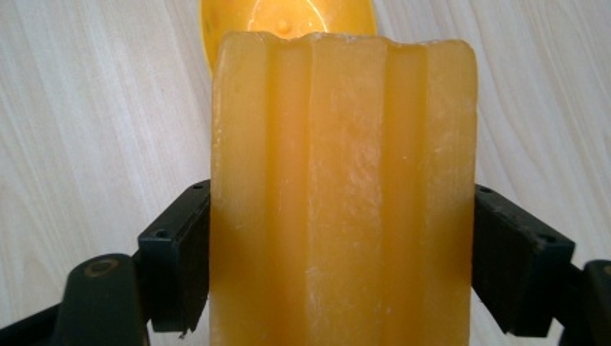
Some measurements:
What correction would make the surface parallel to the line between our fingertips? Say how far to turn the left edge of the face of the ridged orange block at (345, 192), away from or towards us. 0 deg
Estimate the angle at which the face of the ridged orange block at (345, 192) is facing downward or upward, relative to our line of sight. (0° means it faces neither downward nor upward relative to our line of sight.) downward by 4 deg
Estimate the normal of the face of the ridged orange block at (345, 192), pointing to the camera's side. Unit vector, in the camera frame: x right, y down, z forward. x=0.01, y=0.01, z=-1.00
